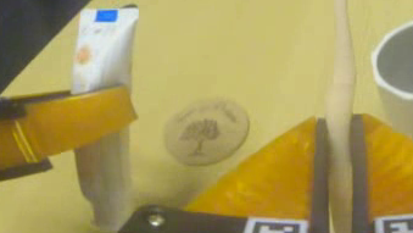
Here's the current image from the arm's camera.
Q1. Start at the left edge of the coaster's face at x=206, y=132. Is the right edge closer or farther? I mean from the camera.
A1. Closer.

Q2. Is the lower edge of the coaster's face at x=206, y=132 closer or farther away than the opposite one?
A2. Closer.

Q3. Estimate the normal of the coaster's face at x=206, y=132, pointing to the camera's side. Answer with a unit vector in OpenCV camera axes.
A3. [-0.42, -0.58, -0.70]

